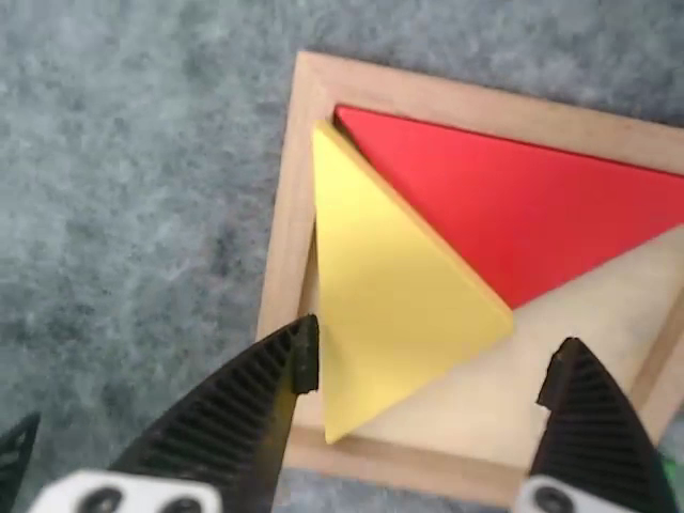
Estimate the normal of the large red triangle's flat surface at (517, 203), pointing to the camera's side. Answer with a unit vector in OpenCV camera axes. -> x=-0.03, y=0.40, z=-0.92
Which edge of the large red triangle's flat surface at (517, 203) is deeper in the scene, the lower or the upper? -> Lower.
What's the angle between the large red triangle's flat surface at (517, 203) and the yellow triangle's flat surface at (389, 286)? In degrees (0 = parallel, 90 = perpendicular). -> 3 degrees.
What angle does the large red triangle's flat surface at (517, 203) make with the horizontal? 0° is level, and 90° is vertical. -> 2 degrees.
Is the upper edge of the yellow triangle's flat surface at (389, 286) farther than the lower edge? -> Nope.
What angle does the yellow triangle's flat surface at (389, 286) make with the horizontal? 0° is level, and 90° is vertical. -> 5 degrees.
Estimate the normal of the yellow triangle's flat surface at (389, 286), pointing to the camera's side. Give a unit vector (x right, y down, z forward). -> x=-0.08, y=0.39, z=-0.92
